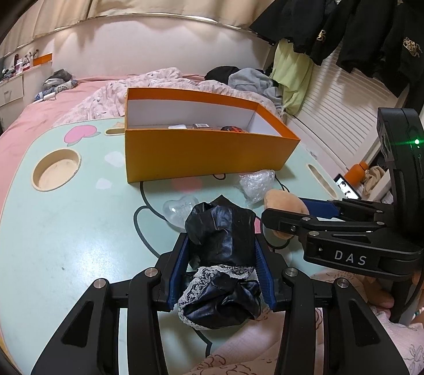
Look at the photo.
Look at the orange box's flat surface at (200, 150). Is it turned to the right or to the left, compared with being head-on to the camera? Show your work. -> Normal (right, down, forward): (0.36, 0.76, -0.54)
Result: To the right
